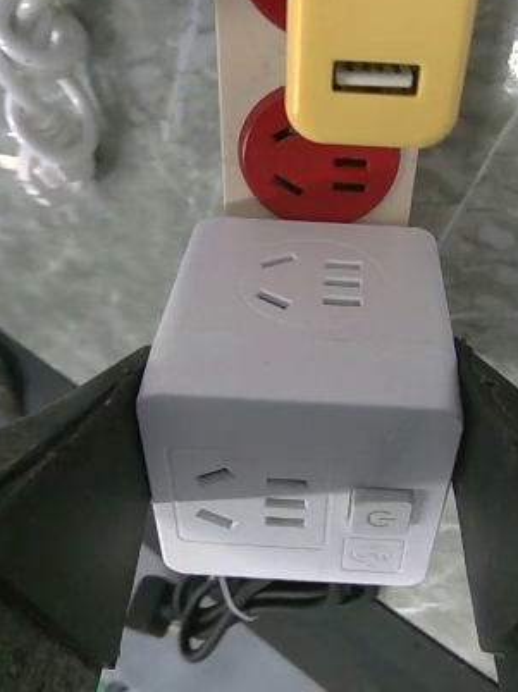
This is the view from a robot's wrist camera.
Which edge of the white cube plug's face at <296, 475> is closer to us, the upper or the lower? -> Upper
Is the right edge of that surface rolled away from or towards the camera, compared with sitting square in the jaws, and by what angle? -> 1 deg towards
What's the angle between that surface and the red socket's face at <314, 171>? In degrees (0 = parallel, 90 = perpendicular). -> 3 deg
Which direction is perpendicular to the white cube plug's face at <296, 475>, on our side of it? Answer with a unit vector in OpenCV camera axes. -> [-0.11, 0.65, -0.76]
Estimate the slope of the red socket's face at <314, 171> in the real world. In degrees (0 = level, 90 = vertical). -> 35 deg
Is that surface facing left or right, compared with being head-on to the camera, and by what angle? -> 4 deg left
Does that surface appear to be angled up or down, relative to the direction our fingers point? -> Up
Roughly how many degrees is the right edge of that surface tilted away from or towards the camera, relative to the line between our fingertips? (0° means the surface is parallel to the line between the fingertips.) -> 2 deg towards
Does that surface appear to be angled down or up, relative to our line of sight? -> Down
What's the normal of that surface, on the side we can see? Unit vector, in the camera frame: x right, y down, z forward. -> [-0.12, 0.68, -0.72]
